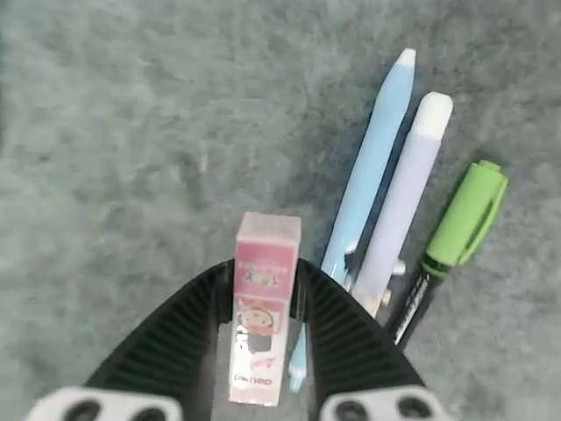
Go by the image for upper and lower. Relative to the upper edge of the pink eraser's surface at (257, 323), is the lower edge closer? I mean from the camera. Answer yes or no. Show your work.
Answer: Normal (right, down, forward): (-0.04, 0.38, -0.93)
Result: no
